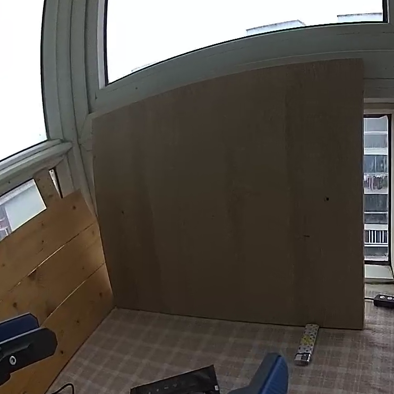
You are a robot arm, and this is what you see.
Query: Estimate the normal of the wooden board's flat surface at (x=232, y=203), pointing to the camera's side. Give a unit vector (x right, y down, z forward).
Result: x=-0.56, y=0.13, z=-0.82
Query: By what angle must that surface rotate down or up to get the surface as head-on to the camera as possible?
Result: turn it up by 9 deg
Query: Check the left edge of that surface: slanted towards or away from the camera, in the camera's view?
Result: away
